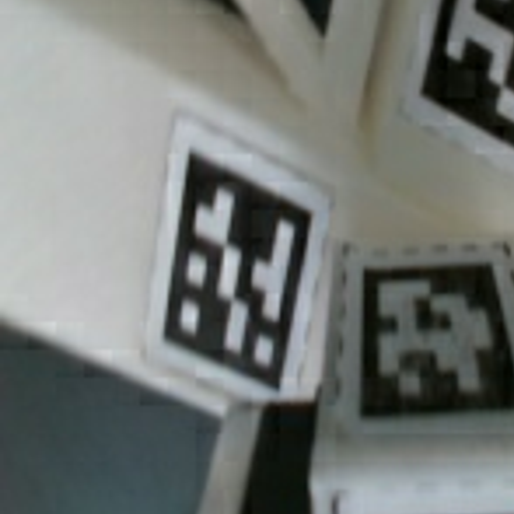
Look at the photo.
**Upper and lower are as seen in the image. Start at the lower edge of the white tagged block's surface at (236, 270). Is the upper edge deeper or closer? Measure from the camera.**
Closer.

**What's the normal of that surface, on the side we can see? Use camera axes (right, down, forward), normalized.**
(-0.14, 0.42, -0.90)

